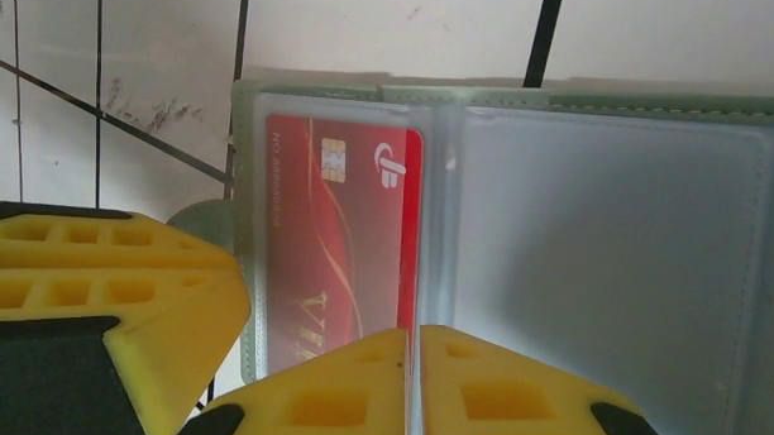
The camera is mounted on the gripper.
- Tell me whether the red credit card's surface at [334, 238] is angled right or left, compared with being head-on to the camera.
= Left
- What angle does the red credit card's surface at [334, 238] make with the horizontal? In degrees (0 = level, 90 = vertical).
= 0°
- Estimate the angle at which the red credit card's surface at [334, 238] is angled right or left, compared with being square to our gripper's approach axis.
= Left by 38°
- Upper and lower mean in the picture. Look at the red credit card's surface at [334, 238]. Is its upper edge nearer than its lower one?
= Yes
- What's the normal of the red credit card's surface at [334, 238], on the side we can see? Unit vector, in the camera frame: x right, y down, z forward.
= x=-0.62, y=0.17, z=-0.76
